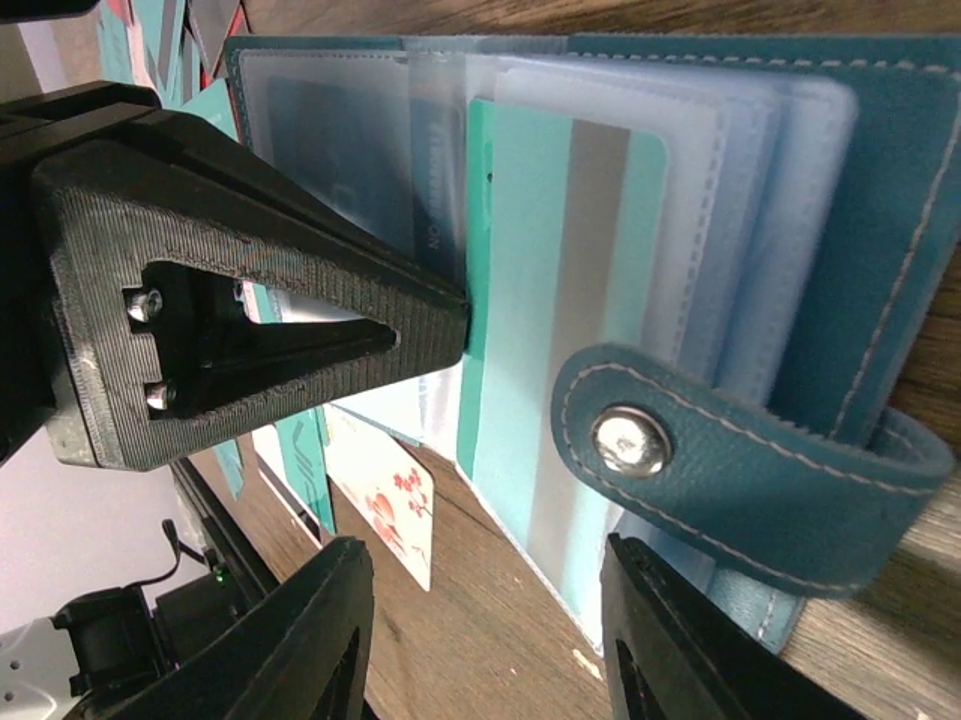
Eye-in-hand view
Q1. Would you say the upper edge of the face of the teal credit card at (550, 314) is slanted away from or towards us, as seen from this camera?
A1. Towards.

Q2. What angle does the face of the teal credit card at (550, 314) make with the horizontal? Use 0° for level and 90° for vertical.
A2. 6°.

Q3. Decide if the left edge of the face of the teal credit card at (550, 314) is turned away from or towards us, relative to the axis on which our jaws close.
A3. Away.

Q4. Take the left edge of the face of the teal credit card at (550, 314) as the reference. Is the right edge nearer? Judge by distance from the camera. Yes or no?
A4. Yes.

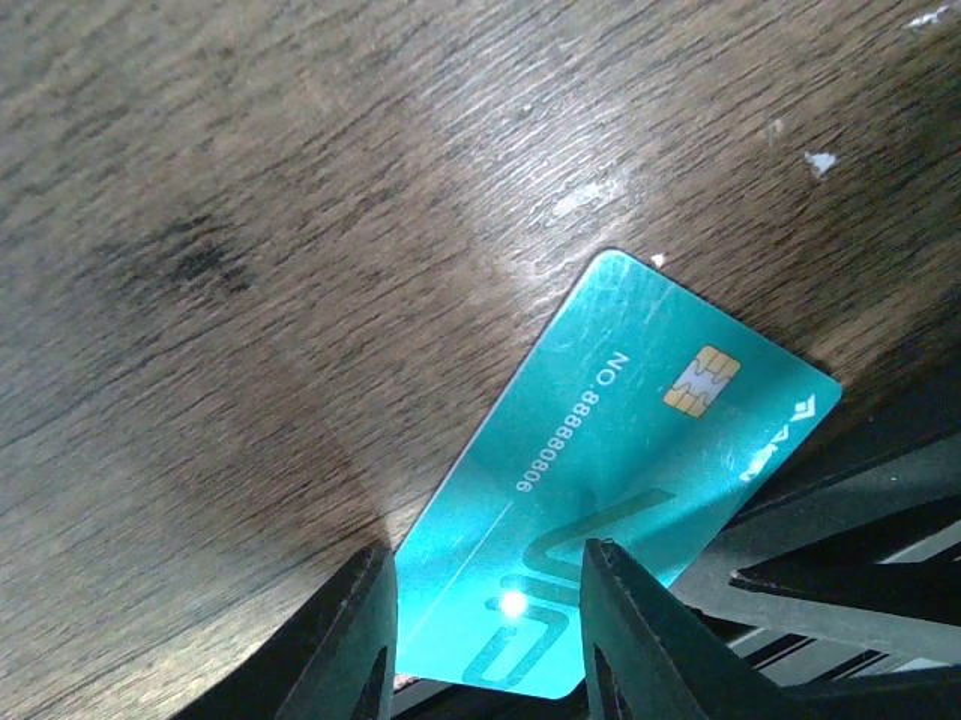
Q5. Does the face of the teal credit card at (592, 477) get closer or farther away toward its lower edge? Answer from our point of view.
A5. Farther away.

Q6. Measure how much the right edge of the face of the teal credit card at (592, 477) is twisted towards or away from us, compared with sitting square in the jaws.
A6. 12° away.

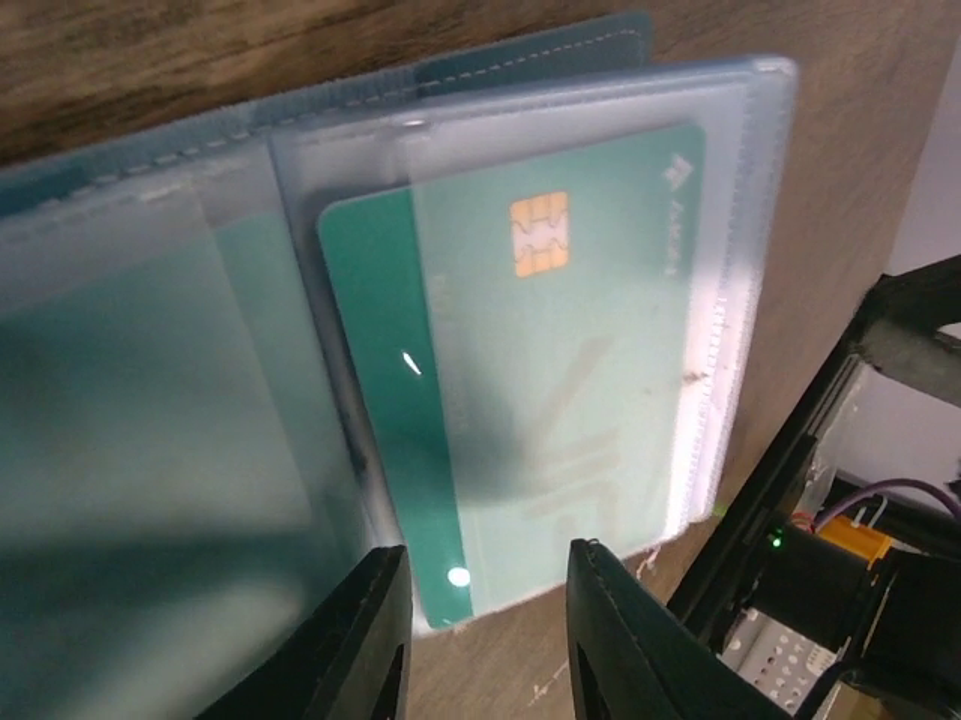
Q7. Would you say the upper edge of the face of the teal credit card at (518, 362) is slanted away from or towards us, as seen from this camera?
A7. Towards.

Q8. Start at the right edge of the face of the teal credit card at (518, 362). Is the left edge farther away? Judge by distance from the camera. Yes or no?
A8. No.

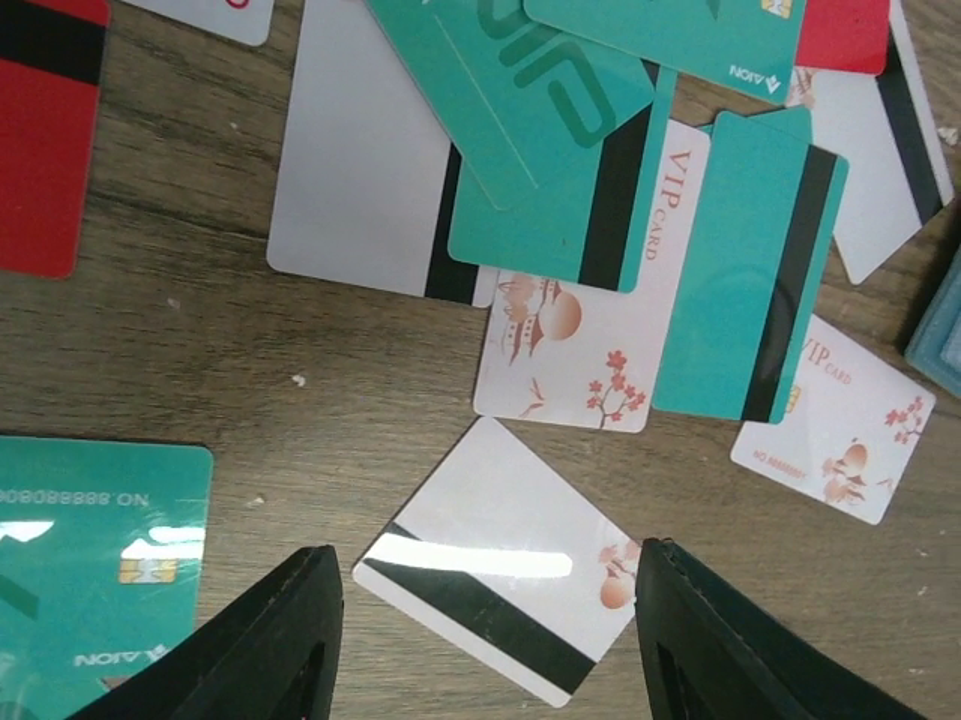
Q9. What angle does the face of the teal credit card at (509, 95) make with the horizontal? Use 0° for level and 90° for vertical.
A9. 1°.

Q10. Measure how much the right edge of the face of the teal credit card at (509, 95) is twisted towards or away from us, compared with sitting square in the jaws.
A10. 21° away.

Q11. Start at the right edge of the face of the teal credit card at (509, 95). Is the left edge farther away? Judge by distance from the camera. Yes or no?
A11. No.

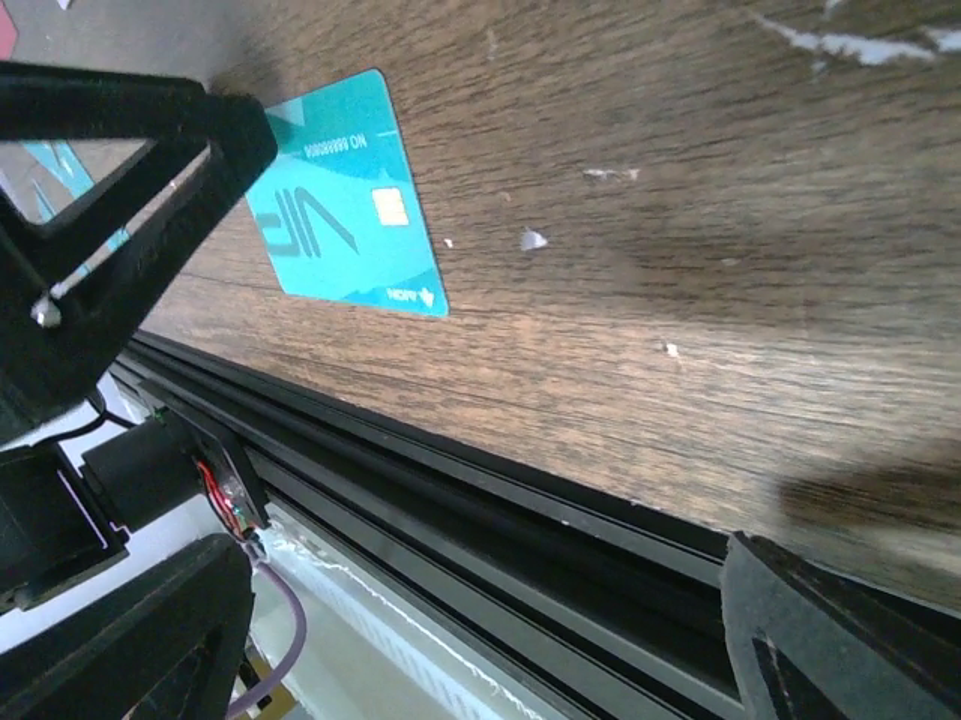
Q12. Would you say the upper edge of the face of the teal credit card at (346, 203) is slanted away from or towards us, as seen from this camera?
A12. Towards.

